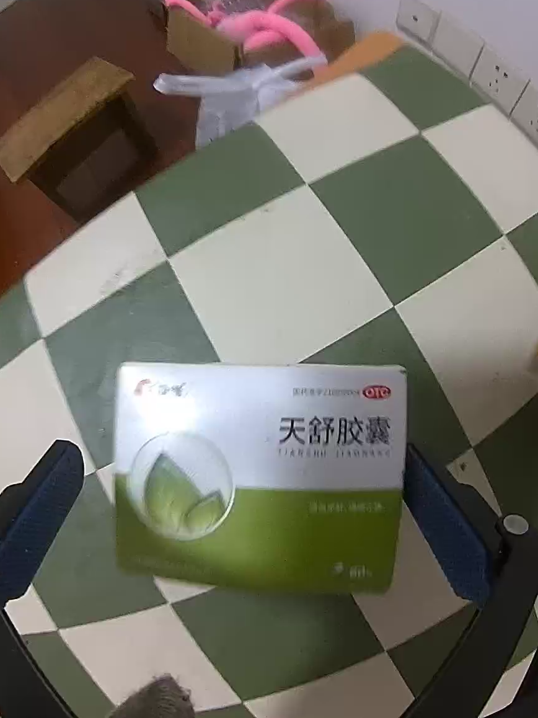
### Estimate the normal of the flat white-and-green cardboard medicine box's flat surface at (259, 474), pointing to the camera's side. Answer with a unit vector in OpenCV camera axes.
[-0.12, -0.18, -0.98]

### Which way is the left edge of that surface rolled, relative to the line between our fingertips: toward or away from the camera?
Away

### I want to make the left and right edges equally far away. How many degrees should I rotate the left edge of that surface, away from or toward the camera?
Turn it 8° toward the camera

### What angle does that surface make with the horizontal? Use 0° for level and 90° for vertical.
4°

